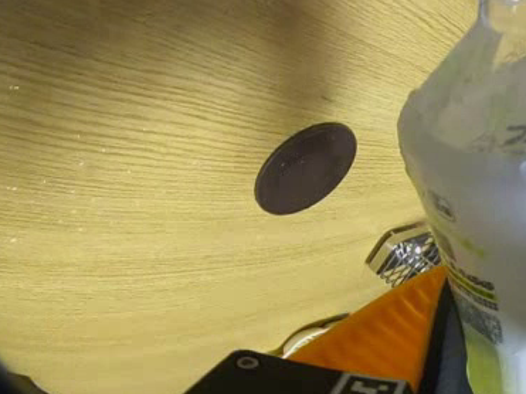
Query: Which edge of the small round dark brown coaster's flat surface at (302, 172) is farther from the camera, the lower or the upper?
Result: The lower edge
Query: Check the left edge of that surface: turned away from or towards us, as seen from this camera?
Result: Towards us
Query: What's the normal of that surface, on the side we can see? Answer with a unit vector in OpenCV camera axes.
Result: x=0.59, y=0.66, z=-0.48
